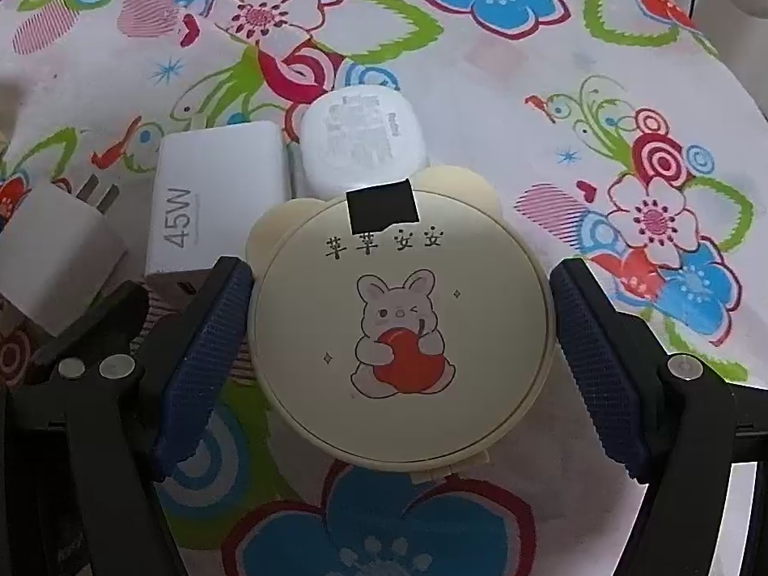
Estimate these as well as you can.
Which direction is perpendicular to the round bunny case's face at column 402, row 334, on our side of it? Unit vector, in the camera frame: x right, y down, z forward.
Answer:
(-0.09, -0.35, -0.93)
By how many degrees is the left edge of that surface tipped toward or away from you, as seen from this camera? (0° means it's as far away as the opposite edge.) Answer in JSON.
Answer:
{"direction": "away", "degrees": 3}
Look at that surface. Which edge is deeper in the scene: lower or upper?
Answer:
The upper edge
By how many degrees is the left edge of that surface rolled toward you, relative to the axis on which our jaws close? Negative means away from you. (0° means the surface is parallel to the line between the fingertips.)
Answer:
-4
